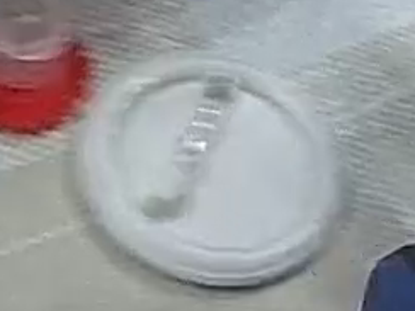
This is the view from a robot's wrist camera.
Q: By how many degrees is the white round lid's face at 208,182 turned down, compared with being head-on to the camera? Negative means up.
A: -35
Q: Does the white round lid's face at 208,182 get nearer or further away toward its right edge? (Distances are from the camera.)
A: further away
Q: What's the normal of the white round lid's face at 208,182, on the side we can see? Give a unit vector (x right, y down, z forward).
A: (0.24, -0.58, -0.78)
